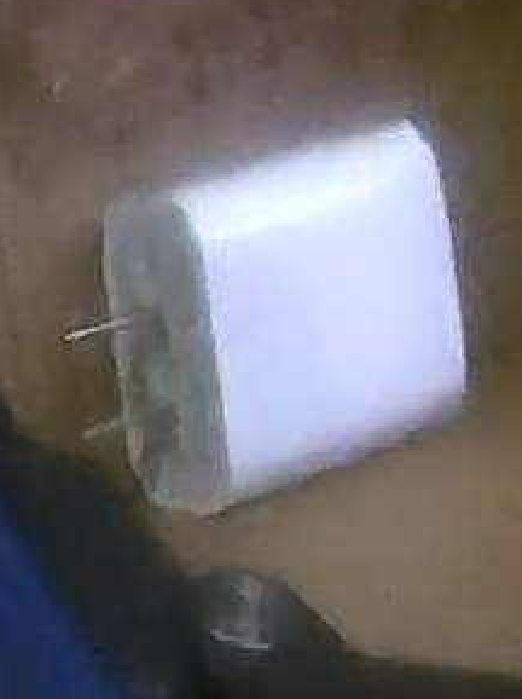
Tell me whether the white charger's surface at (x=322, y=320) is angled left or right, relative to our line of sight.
right
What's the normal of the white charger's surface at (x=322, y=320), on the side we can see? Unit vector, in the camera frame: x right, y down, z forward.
[0.55, 0.05, -0.84]
